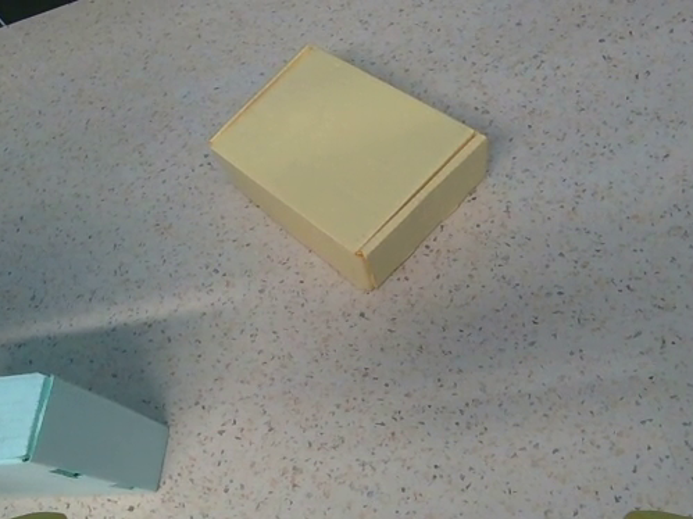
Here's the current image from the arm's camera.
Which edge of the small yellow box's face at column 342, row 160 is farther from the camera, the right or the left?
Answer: left
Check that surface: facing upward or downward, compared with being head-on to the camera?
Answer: up
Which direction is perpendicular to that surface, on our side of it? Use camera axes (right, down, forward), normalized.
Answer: [-0.25, -0.49, -0.84]
